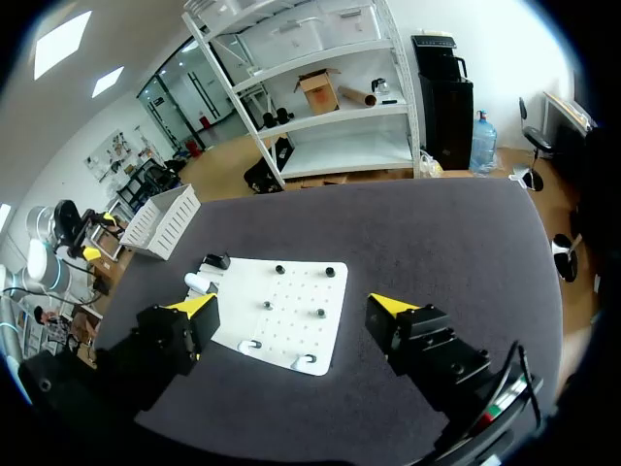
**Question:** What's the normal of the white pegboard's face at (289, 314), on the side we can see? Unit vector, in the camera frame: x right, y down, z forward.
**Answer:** (-0.31, -0.61, -0.73)

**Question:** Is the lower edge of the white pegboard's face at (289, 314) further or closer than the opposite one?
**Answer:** Closer.

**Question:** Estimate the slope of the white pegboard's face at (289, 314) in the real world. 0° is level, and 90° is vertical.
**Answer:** 0 deg.

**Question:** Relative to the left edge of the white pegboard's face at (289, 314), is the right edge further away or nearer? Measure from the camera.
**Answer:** Nearer.

